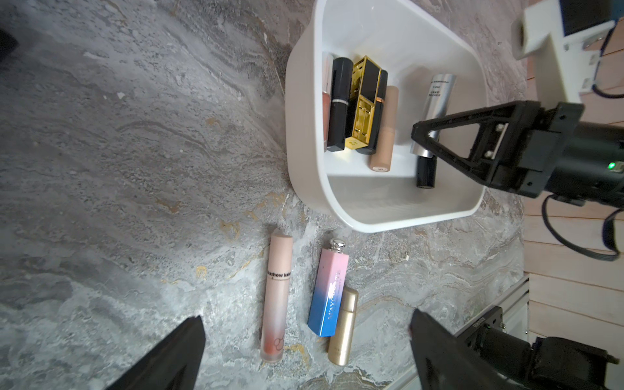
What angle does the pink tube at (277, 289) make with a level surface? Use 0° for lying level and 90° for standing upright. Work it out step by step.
Ends: upper (282, 229); lower (270, 362)
Axis, lower to upper (right, down, forward): (0.10, -0.99, 0.04)
Up: (0.55, 0.01, -0.84)
Result: 1 deg
